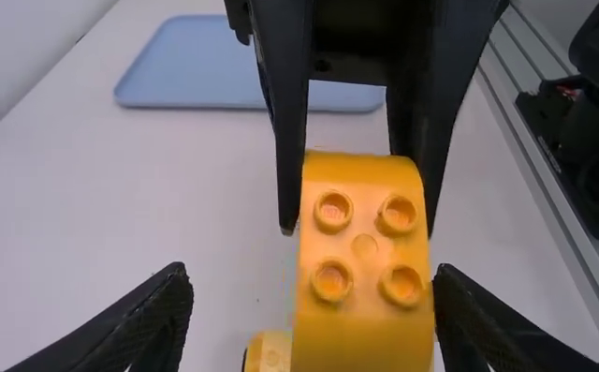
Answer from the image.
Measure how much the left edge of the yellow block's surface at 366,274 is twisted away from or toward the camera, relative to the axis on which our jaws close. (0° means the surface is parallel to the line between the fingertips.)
3 degrees toward.
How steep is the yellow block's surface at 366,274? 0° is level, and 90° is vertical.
23 degrees.
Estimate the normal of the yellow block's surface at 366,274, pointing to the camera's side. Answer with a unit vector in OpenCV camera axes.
(0.03, -0.28, -0.96)
